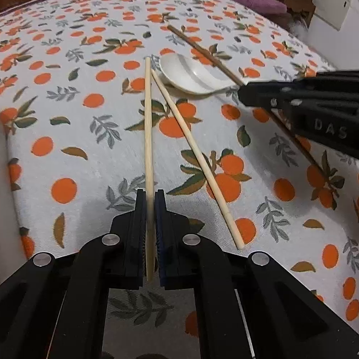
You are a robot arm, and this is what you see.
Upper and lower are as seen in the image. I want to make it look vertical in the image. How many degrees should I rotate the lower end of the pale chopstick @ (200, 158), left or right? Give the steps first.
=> Ends: lower (242, 248); upper (152, 70)
Result: turn it left by 27°
